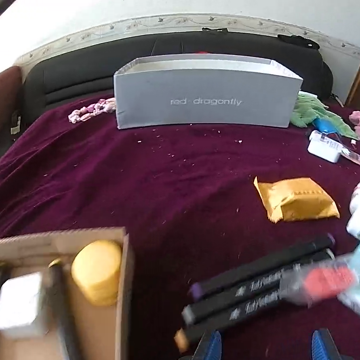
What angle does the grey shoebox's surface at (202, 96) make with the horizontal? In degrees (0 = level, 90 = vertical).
89°.
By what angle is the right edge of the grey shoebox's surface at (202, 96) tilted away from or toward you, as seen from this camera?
Away from me by 2°.
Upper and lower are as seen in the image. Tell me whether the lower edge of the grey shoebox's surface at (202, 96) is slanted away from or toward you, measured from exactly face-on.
Away from me.
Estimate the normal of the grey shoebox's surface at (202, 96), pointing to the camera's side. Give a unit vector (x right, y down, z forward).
(0.00, 0.60, -0.80)
